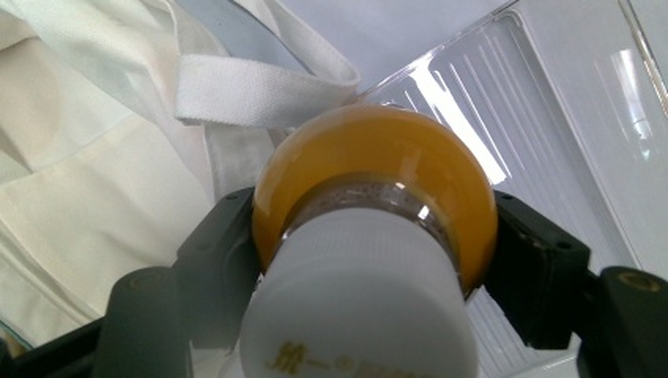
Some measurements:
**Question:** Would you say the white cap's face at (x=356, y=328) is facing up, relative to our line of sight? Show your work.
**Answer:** Normal (right, down, forward): (-0.11, 0.09, -0.99)
Result: nope

